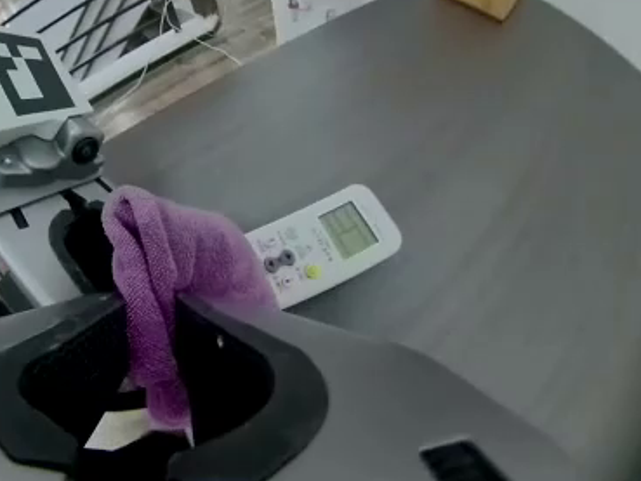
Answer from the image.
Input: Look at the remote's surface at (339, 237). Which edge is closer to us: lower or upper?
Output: lower
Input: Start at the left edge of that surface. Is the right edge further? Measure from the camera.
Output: yes
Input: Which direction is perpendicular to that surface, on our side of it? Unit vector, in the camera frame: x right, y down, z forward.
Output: x=0.41, y=-0.37, z=-0.84
